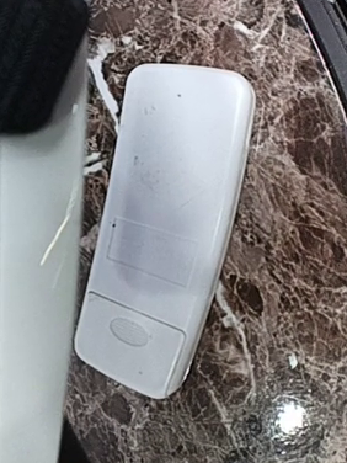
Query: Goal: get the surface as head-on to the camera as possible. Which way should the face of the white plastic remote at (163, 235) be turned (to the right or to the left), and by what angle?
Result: turn it right by 24 deg
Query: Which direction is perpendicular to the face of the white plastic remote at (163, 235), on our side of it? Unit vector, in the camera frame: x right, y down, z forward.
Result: [-0.39, 0.06, -0.92]
